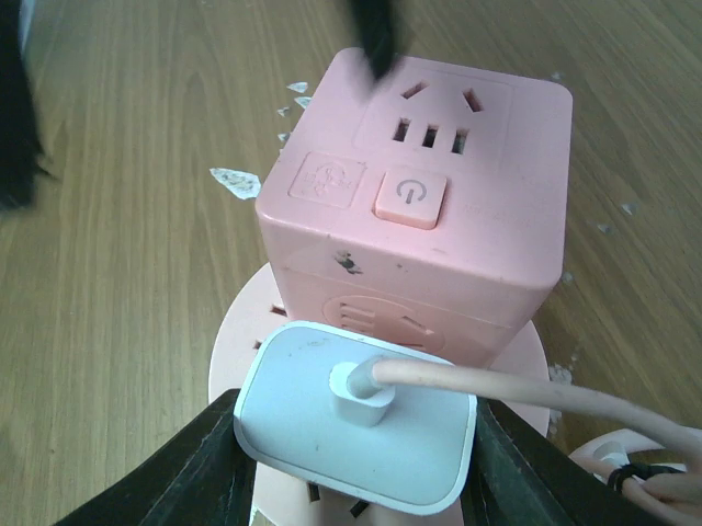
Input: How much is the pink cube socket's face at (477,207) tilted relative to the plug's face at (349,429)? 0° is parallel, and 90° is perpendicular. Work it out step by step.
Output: Normal (right, down, forward): x=-0.04, y=-0.48, z=-0.88
Other normal: x=-0.02, y=-0.50, z=-0.86
Result: 2°
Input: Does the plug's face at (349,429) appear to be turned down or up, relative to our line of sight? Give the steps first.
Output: Normal (right, down, forward): x=-0.02, y=-0.50, z=-0.86
Result: Up
